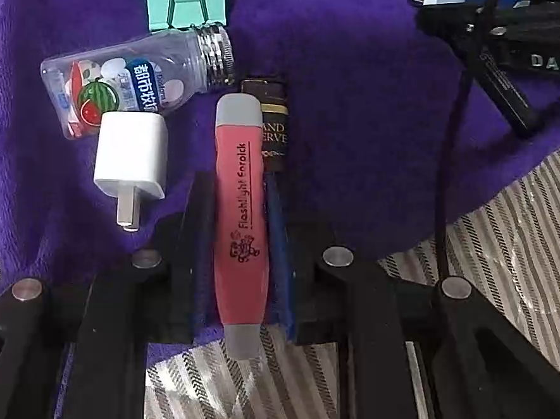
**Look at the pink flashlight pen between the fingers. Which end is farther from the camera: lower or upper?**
Upper.

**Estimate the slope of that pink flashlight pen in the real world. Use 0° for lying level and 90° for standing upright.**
1 degree.

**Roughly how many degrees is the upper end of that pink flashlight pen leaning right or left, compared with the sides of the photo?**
0 degrees.

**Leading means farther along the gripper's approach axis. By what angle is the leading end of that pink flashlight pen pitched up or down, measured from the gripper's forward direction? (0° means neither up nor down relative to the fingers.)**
Up by 45 degrees.

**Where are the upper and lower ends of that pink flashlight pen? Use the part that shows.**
x=240, y=93 and x=242, y=359

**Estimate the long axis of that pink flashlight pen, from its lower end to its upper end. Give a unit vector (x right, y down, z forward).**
(-0.04, -0.98, 0.20)

